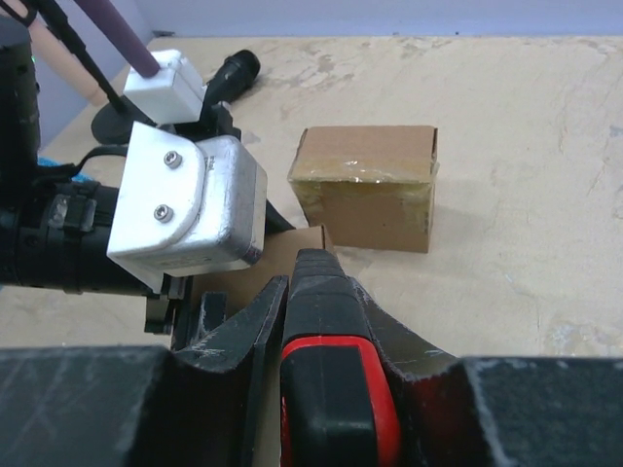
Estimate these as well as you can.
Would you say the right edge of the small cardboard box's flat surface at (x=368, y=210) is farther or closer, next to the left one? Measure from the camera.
Closer
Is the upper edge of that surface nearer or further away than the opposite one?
Nearer
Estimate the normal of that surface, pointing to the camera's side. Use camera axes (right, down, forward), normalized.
x=-0.22, y=0.84, z=-0.49
